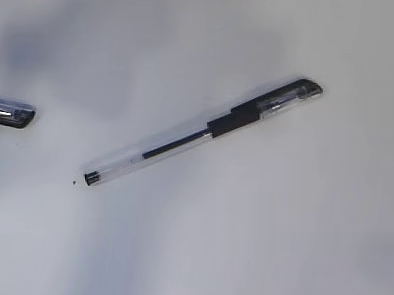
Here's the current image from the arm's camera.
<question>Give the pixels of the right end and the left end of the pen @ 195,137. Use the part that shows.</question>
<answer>320,84 and 86,183</answer>
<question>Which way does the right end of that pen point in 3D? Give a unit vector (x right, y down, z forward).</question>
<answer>[0.92, -0.38, 0.07]</answer>
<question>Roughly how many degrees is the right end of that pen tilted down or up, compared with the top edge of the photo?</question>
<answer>23° up.</answer>
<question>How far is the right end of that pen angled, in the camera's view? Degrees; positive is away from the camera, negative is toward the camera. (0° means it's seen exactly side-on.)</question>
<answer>5</answer>
